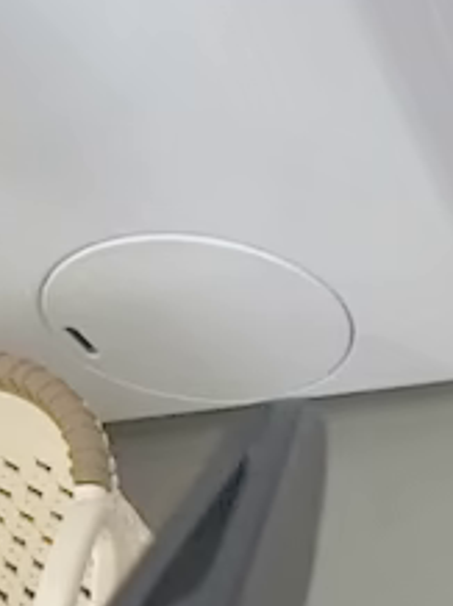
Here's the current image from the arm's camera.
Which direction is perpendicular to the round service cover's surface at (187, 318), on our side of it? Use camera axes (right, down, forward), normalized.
[-0.12, 0.83, -0.54]
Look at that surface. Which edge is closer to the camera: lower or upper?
the upper edge
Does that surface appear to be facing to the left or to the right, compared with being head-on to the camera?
to the left
